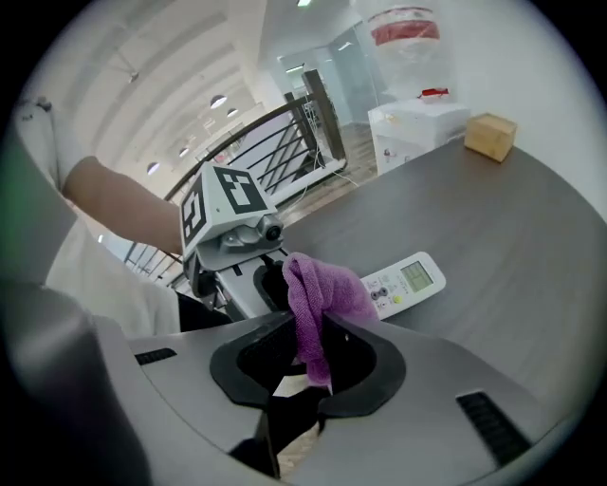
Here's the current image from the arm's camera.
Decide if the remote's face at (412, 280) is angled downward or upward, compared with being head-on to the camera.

upward

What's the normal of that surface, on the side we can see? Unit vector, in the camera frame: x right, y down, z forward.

(-0.15, -0.59, -0.79)

